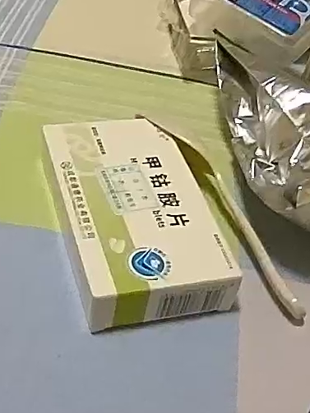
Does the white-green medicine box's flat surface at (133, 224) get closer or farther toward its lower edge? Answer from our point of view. Closer
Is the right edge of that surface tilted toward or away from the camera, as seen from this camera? Away
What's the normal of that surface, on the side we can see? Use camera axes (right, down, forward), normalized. x=0.16, y=-0.70, z=-0.69
